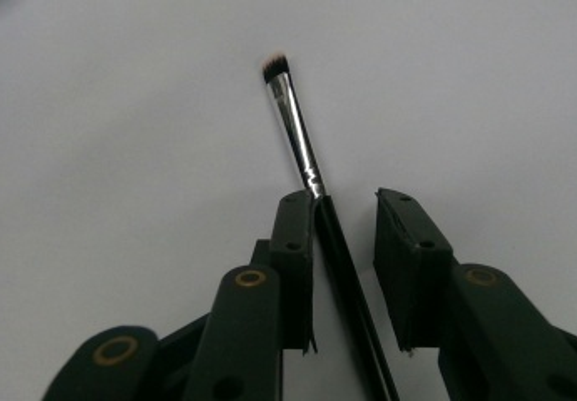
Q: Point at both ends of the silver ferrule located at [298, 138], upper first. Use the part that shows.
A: [275, 75] and [319, 197]
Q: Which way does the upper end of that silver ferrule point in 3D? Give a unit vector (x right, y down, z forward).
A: x=-0.32, y=-0.93, z=0.16
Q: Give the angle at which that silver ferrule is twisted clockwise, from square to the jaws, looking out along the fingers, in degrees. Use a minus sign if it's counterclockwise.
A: -21
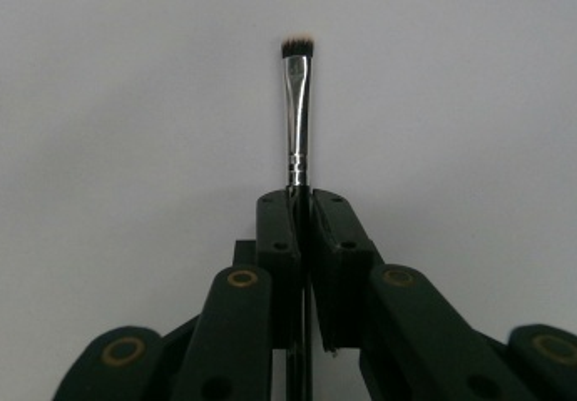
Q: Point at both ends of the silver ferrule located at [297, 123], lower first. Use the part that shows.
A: [297, 186] and [297, 55]
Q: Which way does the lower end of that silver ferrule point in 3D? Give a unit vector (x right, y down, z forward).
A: x=0.00, y=1.00, z=-0.09
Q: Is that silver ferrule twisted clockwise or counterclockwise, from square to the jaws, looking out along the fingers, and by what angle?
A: 0 deg
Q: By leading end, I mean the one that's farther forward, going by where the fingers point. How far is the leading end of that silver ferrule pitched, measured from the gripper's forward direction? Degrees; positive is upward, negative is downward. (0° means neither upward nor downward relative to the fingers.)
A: 67
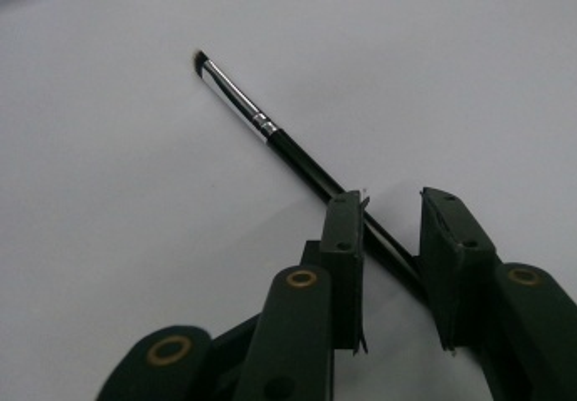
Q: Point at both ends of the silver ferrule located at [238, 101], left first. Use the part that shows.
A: [201, 65] and [272, 134]
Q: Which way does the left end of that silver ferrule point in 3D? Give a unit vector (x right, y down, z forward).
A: x=-0.63, y=-0.66, z=0.40
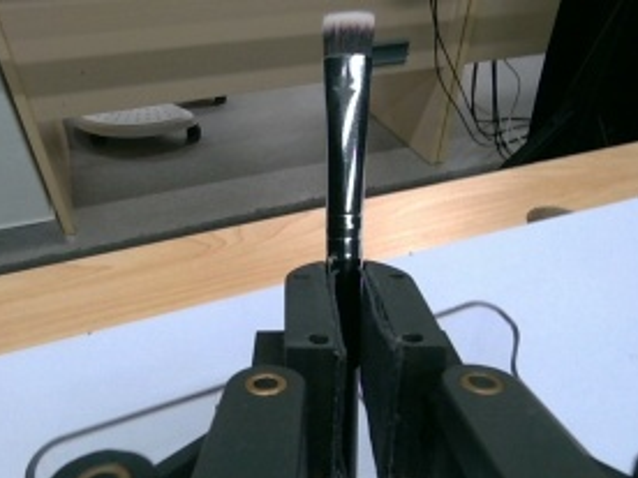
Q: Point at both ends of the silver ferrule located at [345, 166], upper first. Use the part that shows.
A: [347, 54] and [343, 269]
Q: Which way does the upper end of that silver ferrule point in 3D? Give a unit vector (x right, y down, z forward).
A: x=0.01, y=-1.00, z=0.04
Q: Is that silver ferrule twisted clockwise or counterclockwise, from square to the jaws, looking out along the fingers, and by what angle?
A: clockwise by 1 deg
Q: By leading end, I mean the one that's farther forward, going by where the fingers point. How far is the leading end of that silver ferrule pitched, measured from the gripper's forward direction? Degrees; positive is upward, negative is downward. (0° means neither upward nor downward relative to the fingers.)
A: 75
